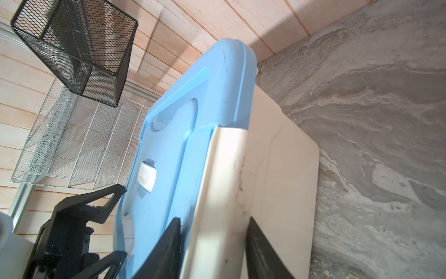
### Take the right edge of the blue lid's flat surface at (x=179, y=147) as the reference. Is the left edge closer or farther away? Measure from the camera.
Farther away

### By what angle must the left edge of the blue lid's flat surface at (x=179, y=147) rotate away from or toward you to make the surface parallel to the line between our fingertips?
Turn it toward me by 55°

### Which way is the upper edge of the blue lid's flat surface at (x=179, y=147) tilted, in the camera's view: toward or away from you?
Away

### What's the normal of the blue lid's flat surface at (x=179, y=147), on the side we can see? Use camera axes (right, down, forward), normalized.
(-0.78, -0.26, -0.56)

